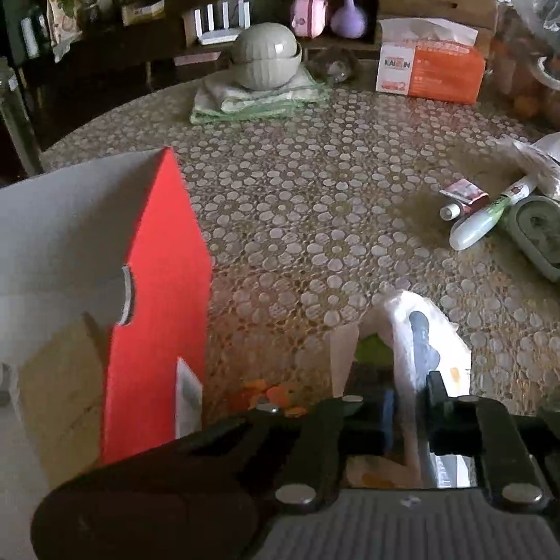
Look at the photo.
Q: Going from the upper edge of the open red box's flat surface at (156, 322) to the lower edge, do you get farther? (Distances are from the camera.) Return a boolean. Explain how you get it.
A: Normal (right, down, forward): x=0.99, y=-0.10, z=-0.10
Result: false
